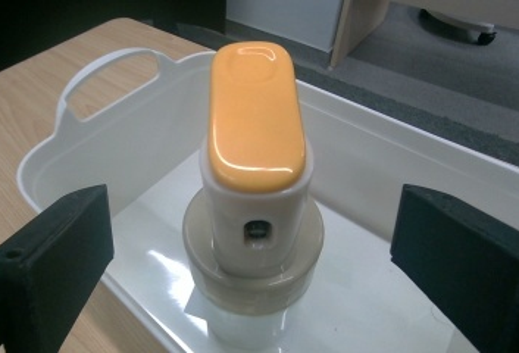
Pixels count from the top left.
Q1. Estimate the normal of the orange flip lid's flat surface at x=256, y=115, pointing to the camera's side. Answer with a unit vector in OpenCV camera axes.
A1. x=0.04, y=-0.55, z=-0.83

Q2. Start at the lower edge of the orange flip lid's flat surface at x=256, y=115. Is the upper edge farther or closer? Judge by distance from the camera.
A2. Farther

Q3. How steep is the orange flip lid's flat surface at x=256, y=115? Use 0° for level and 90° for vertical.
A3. 6°

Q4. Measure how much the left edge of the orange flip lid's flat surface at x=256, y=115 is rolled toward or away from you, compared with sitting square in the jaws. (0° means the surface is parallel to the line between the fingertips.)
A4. Away from me by 3°

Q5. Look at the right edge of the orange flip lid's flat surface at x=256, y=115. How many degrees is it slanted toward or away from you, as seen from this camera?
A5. Away from me by 2°

